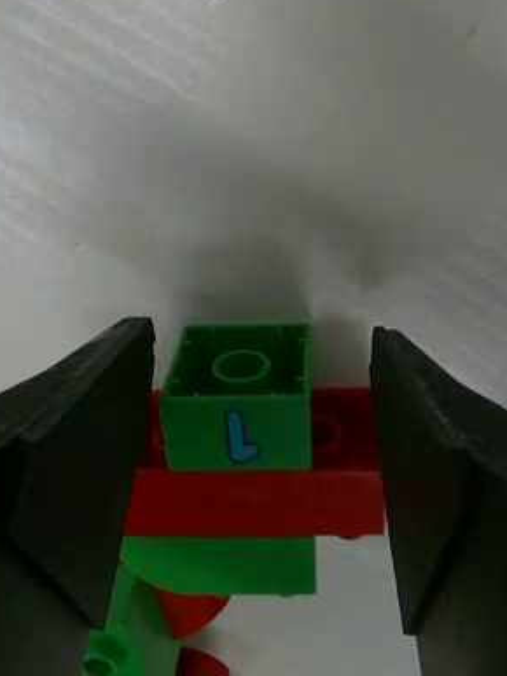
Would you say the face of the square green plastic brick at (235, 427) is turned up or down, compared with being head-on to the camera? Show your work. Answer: Normal (right, down, forward): (-0.07, 0.49, -0.87)
Result: Down.
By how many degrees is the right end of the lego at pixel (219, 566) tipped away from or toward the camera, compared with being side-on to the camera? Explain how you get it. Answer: Ends: right (316, 568); left (120, 563)
Axis, left to right (right, down, forward): (1.00, 0.01, -0.08)
Result: Toward the camera by 7 deg.
